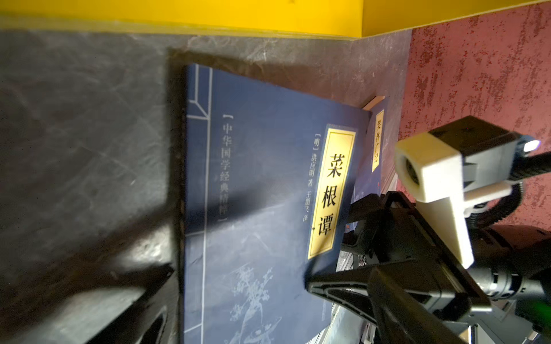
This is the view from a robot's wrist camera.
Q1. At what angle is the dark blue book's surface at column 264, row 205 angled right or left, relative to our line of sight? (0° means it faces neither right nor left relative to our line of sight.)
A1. Right by 37°

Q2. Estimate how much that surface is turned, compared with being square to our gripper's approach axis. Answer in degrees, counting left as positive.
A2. -37

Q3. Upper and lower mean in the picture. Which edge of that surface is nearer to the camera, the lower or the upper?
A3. The upper edge

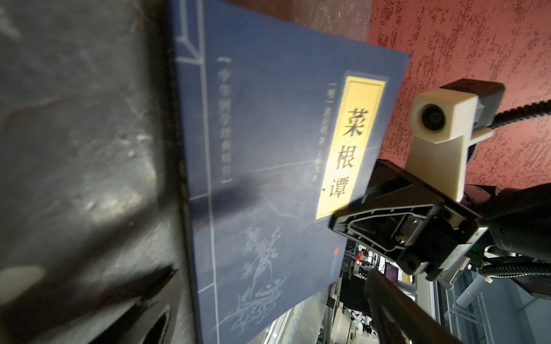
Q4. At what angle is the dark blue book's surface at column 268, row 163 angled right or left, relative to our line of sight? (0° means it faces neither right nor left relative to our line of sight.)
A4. Right by 32°

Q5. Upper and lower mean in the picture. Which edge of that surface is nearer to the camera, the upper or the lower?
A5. The upper edge

